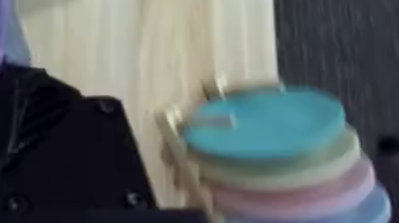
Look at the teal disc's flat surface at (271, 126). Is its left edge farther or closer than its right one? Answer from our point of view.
Farther.

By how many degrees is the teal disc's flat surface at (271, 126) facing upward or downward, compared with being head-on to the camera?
63 degrees upward.

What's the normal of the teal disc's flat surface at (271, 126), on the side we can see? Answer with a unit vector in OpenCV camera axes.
(-0.20, -0.89, -0.42)

